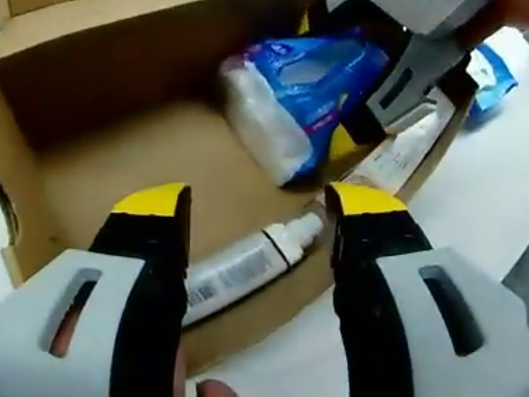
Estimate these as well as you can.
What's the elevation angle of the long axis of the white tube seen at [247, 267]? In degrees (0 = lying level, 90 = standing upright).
2°
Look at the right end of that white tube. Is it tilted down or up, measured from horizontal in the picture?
Up
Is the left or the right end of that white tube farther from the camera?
Right
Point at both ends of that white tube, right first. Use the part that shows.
[320, 219] and [169, 305]
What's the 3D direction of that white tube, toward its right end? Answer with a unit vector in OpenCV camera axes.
[0.79, -0.46, 0.41]
